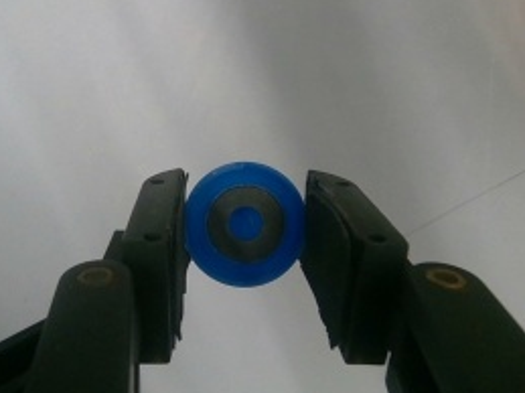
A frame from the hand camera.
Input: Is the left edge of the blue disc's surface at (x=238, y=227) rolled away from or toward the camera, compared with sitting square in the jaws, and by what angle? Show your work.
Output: Normal (right, down, forward): [0.09, 0.01, -1.00]
Line between the fingertips: [0.99, 0.01, 0.13]
Result: Away by 2°
